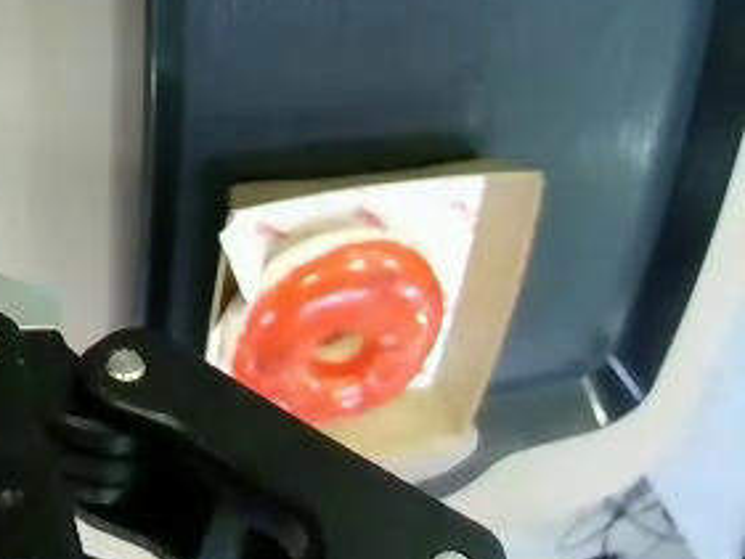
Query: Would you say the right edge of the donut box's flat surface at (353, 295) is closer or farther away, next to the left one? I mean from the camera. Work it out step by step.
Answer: Normal (right, down, forward): [0.42, 0.53, -0.74]
Result: farther away
